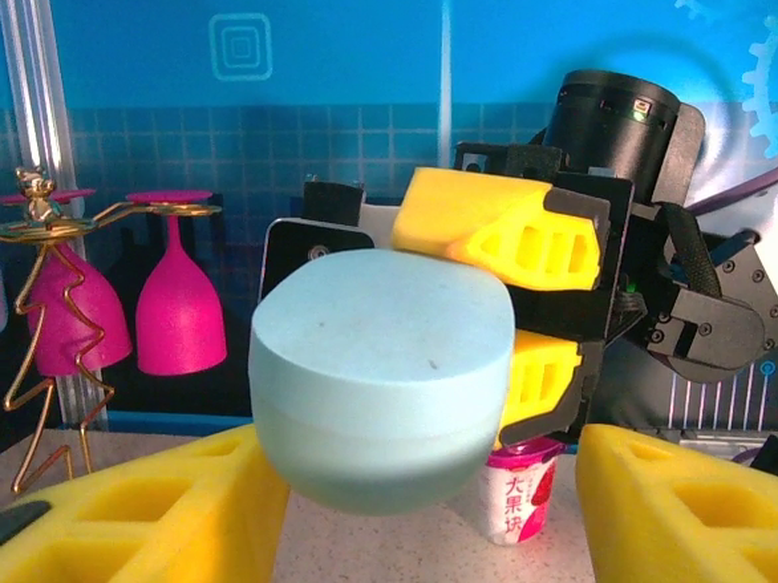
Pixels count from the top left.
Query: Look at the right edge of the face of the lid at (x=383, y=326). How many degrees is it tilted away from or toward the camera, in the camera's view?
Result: 7 deg away from the camera.
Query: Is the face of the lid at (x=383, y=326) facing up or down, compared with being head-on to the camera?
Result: Up.
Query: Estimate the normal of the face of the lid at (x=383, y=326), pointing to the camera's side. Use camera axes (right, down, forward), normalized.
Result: (0.07, -0.89, -0.44)
